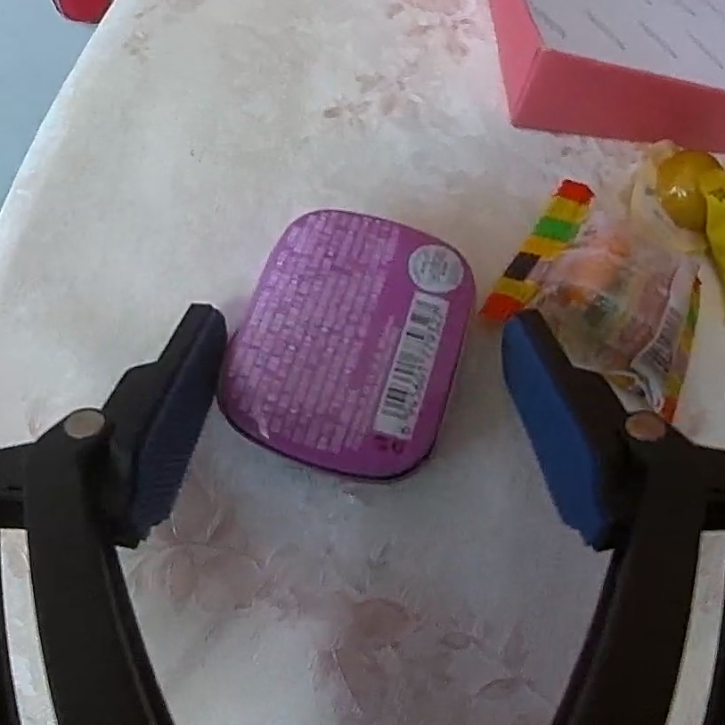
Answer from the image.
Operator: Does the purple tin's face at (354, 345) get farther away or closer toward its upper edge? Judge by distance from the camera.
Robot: Farther away.
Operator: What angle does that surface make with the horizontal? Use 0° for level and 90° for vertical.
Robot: 1°.
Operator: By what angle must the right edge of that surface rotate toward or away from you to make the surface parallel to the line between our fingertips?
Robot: Turn it toward me by 3°.
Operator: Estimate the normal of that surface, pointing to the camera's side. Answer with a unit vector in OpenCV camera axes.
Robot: (0.08, -0.25, -0.96)
